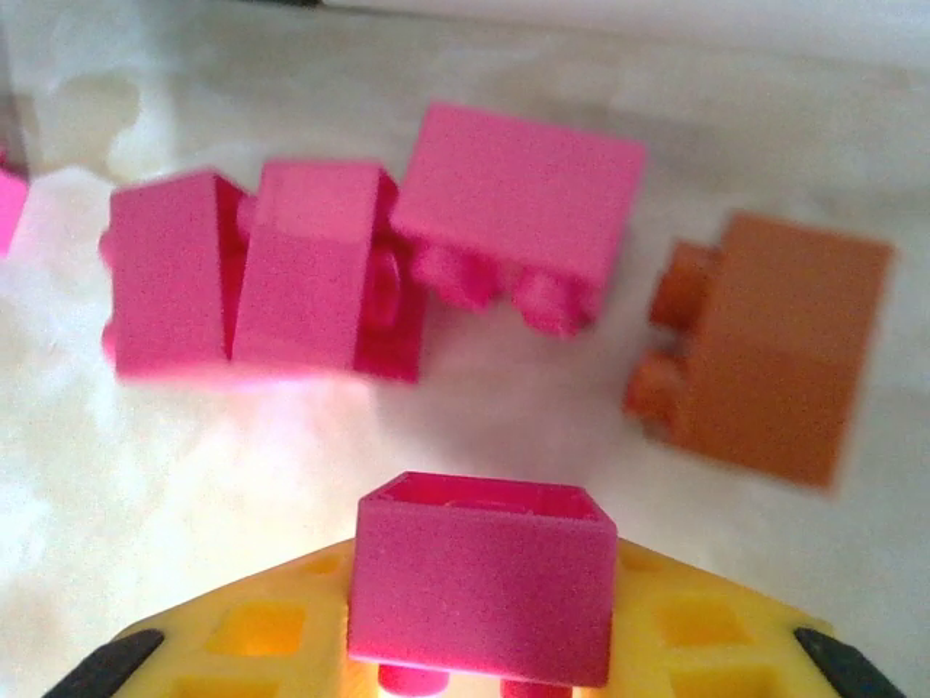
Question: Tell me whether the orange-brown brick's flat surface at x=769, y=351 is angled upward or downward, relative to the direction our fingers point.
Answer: upward

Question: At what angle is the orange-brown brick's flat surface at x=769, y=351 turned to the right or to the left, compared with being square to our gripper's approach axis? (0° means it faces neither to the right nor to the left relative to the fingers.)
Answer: 14° to the left

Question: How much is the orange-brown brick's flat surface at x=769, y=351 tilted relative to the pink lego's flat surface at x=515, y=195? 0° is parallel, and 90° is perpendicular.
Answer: 3°

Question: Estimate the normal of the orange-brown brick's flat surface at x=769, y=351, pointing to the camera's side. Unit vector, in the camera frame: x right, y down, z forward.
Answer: [-0.21, -0.11, -0.97]

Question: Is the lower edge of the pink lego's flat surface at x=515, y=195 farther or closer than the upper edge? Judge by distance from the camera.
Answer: closer

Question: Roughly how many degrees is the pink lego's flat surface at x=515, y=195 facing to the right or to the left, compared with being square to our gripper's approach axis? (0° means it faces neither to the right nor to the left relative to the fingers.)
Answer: 13° to the left

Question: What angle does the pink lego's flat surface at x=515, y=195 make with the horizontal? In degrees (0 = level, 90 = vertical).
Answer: 2°

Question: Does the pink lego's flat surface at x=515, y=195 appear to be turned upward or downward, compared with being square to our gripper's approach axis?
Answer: upward

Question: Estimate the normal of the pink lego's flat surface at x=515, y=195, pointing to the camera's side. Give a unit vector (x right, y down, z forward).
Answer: [-0.19, -0.16, -0.97]

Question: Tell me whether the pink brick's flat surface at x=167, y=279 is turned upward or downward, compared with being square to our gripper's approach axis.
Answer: upward

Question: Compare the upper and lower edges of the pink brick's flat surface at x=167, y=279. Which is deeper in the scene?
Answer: the upper edge

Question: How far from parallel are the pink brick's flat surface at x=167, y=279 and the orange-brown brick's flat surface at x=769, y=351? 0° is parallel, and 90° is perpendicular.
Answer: 2°

